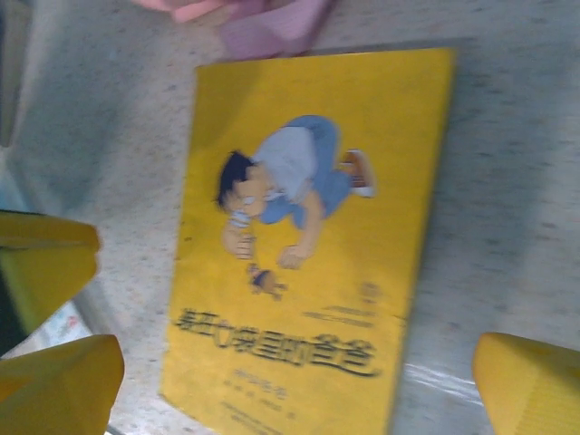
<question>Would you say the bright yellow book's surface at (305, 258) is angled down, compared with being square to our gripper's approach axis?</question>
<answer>no</answer>
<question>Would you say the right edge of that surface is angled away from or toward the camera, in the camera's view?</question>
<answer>toward</answer>
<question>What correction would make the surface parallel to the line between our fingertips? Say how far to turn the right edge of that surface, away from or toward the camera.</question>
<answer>turn it 29° away from the camera</answer>
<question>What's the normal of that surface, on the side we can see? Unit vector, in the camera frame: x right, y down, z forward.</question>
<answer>[-0.50, 0.00, -0.86]</answer>
